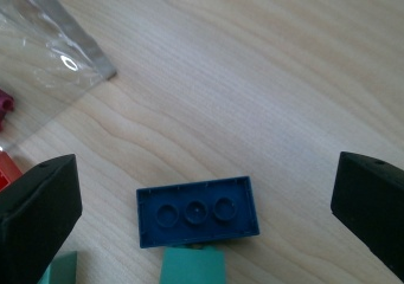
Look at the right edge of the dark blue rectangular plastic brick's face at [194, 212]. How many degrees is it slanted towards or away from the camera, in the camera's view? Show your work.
Normal (right, down, forward): [0.02, -0.23, -0.97]
Result: 0 degrees

